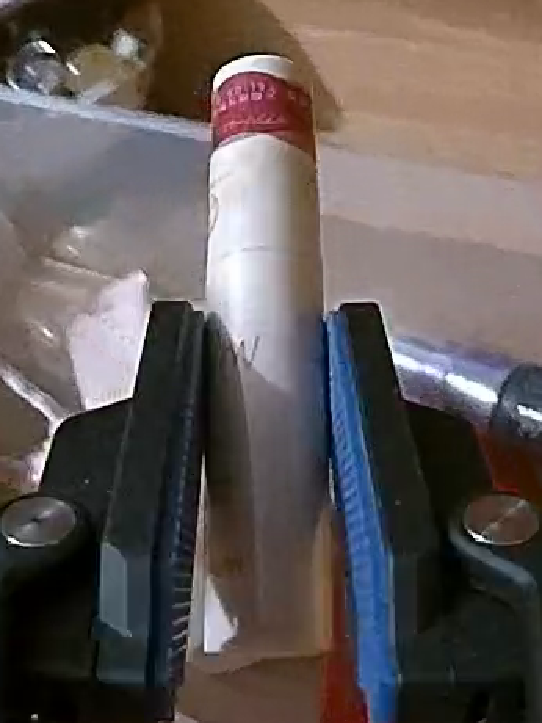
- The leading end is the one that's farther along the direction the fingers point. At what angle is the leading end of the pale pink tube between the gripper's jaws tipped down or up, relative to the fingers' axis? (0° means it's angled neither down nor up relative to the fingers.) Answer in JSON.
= {"direction": "up", "degrees": 36}
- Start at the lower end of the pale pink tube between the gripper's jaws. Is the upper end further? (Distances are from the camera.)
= Yes
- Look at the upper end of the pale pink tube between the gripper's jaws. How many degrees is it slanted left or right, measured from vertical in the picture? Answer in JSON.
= {"direction": "none", "degrees": 0}
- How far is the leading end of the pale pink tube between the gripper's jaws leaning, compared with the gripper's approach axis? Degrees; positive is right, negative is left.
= 1
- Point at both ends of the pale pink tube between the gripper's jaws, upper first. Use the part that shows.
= (266, 57) and (263, 658)
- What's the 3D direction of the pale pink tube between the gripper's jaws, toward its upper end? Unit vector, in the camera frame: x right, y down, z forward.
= x=0.00, y=-0.92, z=0.40
